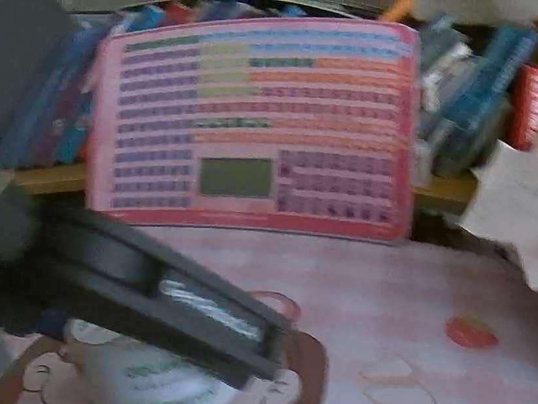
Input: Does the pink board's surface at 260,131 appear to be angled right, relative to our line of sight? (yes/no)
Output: No
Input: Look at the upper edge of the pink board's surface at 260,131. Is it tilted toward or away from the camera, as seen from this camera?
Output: Away
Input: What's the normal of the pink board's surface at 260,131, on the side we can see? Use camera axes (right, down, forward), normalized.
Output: x=-0.23, y=-0.09, z=-0.97
